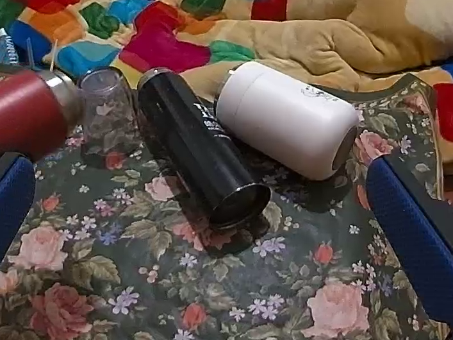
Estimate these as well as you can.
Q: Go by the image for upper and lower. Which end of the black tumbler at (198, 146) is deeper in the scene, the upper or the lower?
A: The upper end.
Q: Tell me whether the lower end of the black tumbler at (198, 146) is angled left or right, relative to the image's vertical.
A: Right.
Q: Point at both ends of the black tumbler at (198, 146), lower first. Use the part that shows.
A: (248, 221) and (149, 70)
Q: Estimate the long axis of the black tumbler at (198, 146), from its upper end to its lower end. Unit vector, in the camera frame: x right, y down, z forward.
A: [0.47, 0.68, -0.56]
